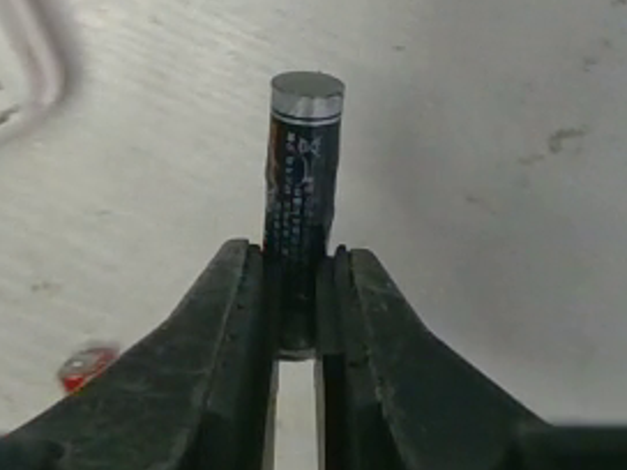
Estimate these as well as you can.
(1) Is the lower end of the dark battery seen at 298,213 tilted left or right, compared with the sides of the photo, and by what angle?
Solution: Left by 4 deg
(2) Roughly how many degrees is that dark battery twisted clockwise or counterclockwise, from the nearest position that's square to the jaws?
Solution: Clockwise by 4 deg
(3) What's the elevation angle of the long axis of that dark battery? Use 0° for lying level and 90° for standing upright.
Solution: 0 deg
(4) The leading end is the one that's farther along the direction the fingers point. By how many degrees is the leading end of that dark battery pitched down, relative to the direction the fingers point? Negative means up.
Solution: -59
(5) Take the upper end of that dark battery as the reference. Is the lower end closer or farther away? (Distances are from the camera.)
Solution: Farther away
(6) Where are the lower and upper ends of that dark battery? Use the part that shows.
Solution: 288,358 and 308,71
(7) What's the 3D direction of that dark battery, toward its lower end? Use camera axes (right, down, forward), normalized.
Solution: [-0.07, 0.91, 0.41]
